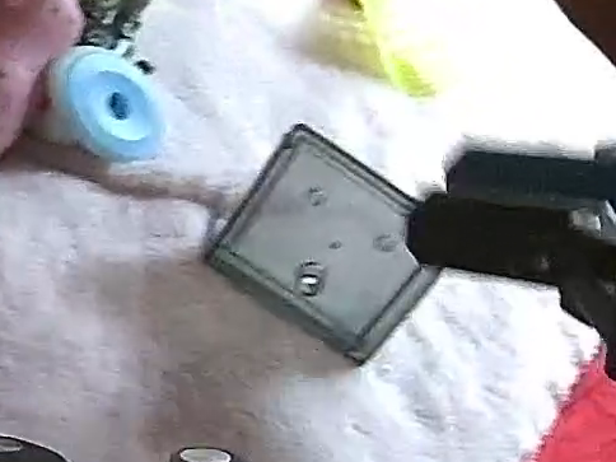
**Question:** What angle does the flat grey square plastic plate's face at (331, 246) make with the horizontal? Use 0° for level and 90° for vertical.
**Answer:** 81 degrees

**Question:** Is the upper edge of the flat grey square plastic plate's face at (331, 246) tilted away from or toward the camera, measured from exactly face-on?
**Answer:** toward

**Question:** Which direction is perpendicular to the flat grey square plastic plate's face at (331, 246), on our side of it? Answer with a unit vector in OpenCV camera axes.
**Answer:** x=-0.11, y=0.45, z=-0.88

